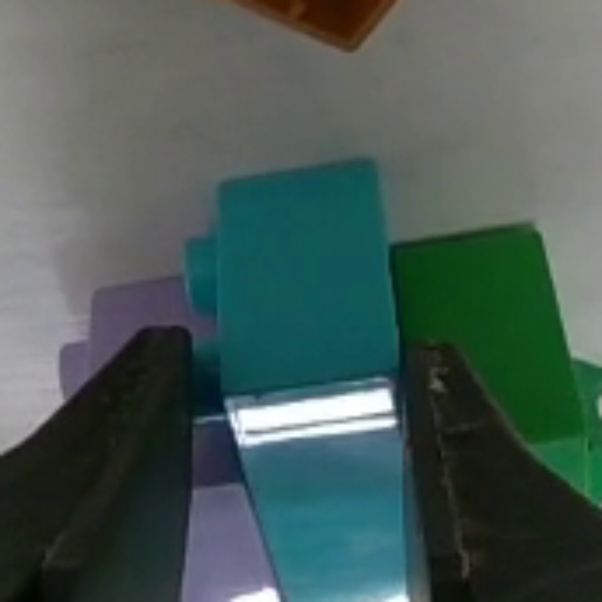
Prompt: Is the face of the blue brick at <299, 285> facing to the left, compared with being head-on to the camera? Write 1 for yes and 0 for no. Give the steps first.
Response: Normal (right, down, forward): (-0.13, -0.61, -0.78)
Result: 1

